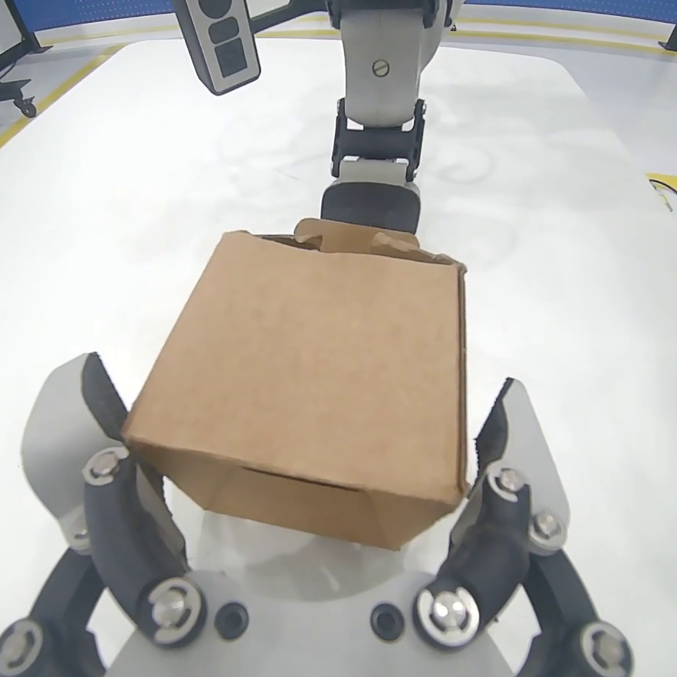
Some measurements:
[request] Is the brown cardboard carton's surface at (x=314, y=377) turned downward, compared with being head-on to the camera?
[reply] No
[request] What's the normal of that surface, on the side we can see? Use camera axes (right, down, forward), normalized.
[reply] (0.07, -0.60, -0.79)
